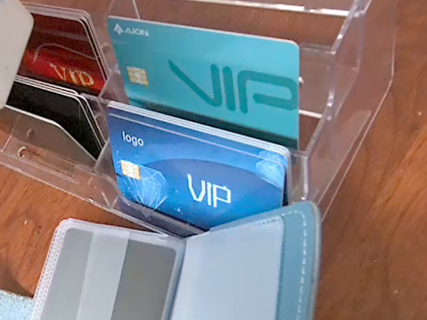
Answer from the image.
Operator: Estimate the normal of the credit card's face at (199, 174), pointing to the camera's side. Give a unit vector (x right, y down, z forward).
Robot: (-0.52, 0.51, -0.68)
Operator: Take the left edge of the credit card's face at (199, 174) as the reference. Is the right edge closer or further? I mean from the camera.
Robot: Closer
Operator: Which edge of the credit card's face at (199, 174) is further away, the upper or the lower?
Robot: Lower
